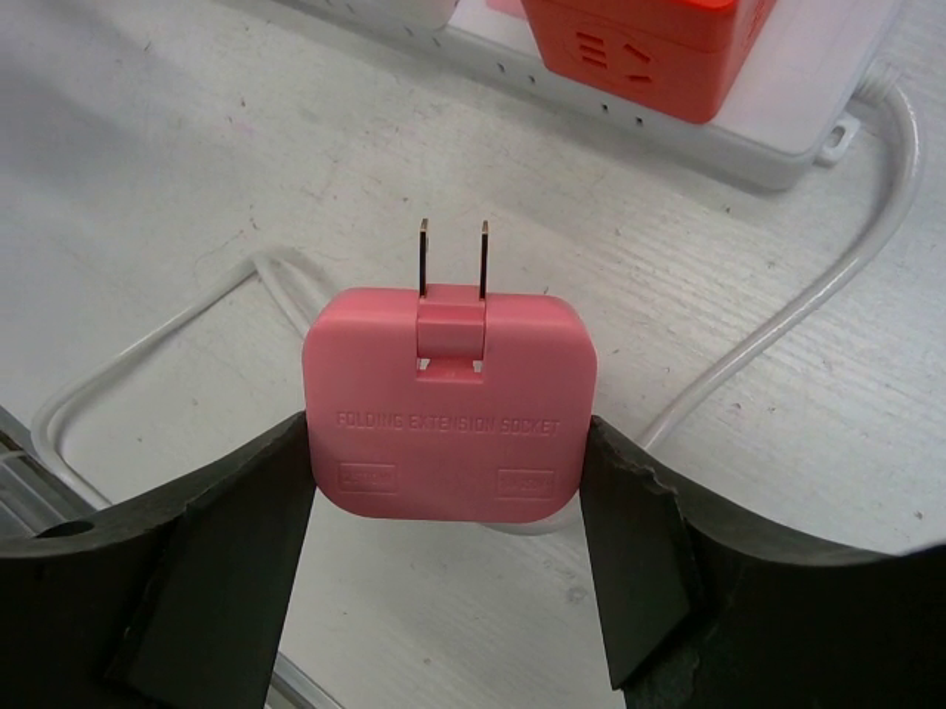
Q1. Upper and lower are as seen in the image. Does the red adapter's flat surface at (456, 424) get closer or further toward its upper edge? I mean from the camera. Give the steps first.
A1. Normal (right, down, forward): [0.00, 0.35, -0.94]
Result: Closer.

